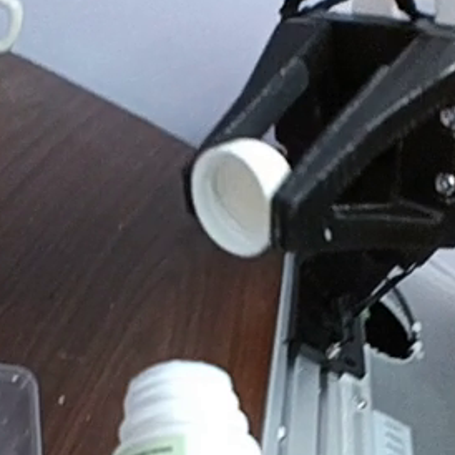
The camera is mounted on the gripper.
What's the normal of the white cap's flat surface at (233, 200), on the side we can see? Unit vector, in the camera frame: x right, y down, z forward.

[-0.72, 0.41, -0.57]

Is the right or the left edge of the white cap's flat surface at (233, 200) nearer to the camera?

Right.

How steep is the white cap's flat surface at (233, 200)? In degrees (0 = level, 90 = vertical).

68°.

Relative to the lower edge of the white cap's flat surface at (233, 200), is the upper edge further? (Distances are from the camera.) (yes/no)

No.

